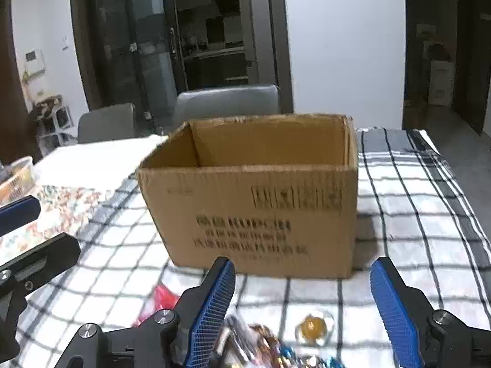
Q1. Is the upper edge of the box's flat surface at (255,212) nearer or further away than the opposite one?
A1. nearer

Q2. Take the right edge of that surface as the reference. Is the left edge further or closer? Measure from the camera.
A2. further

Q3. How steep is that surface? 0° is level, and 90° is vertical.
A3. 89 degrees

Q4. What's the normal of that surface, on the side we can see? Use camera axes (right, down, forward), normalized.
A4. (-0.27, 0.55, -0.79)

